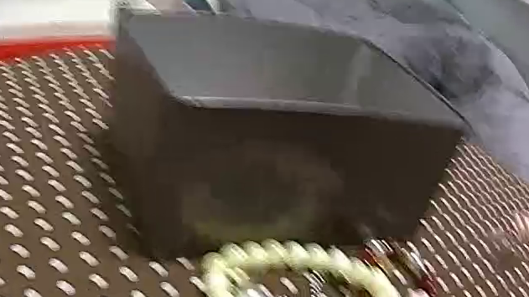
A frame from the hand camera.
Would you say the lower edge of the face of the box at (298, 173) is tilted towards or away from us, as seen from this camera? away
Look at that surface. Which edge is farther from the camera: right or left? right
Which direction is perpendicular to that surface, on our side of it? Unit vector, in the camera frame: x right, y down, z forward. x=0.41, y=0.54, z=-0.74
